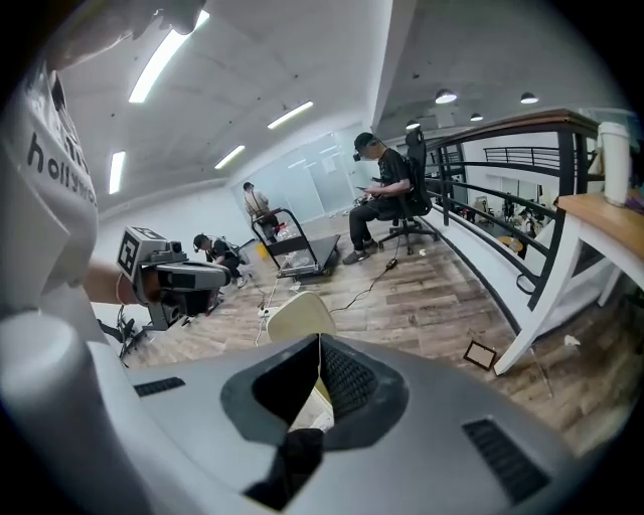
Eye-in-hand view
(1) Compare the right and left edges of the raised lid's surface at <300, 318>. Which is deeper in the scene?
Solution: the right edge
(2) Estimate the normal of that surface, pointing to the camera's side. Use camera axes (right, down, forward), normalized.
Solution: (0.56, 0.07, -0.83)
